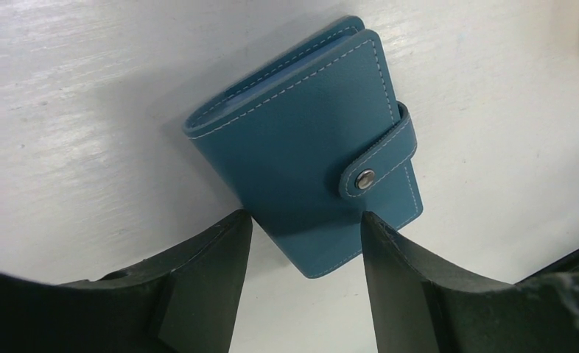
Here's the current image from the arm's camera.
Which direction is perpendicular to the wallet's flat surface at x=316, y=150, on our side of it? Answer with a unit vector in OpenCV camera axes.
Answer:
[0.28, 0.52, -0.81]
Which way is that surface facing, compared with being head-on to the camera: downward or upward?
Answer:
Downward
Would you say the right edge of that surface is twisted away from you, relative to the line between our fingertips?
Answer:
Yes
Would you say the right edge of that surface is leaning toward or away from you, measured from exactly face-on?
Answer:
Away from me
